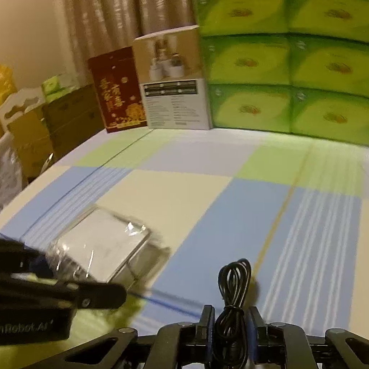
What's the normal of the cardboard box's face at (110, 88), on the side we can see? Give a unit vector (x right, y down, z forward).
x=-0.16, y=0.56, z=-0.81
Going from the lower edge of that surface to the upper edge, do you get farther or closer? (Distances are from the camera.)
closer
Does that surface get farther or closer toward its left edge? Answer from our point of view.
farther
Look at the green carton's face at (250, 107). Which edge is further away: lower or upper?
the lower edge
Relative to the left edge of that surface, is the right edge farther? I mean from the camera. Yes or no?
no
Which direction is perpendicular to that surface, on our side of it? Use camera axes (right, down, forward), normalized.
x=-0.49, y=0.52, z=-0.70
